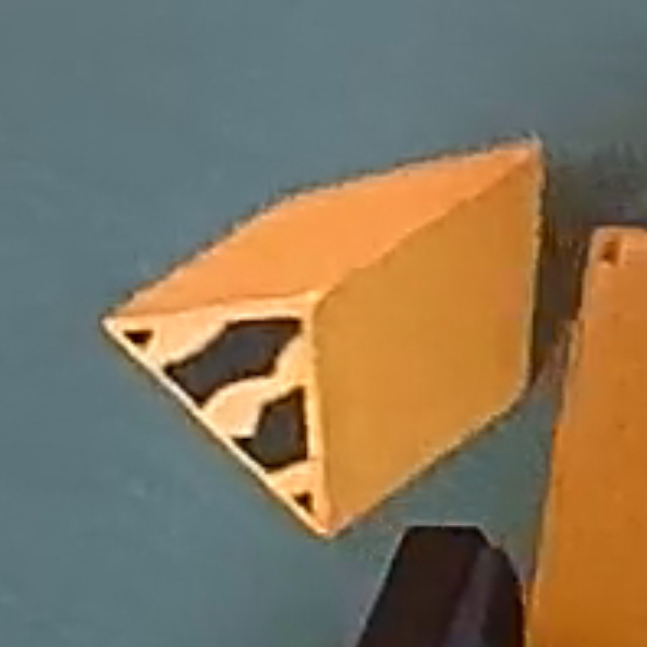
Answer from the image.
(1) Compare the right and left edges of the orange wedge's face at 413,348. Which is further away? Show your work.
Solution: Normal (right, down, forward): [0.63, 0.59, -0.51]
Result: right
